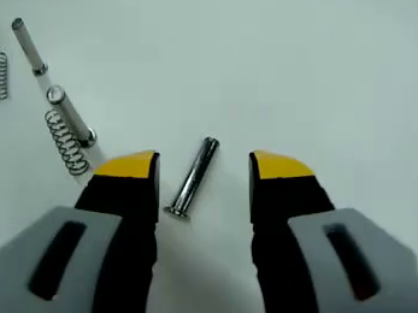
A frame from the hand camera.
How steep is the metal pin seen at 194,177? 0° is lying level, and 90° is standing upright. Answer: 0°
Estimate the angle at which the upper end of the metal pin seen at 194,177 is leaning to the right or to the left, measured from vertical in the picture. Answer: to the right by 25°
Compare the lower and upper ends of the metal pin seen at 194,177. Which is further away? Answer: the upper end
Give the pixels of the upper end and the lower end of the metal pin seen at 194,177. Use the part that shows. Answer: 212,137 and 175,215
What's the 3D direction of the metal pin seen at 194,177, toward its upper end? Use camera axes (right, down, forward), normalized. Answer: (0.37, -0.86, 0.35)
